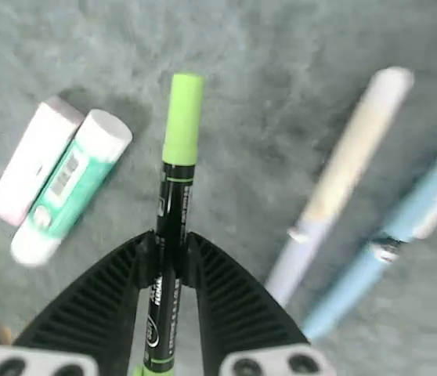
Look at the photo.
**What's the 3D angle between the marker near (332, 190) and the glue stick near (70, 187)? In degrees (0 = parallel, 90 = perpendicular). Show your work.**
Ends: lower (273, 300); upper (399, 67)
Axis, upper to lower (right, down, forward): (-0.33, 0.86, 0.39)
Other ends: upper (112, 115); lower (24, 264)
Other axis, lower to upper: (0.59, -0.74, -0.33)
Result: 17°

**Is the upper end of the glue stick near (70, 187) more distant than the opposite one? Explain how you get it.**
Ends: upper (112, 115); lower (24, 264)
Axis, lower to upper (right, down, forward): (0.59, -0.74, -0.33)
Result: Nope

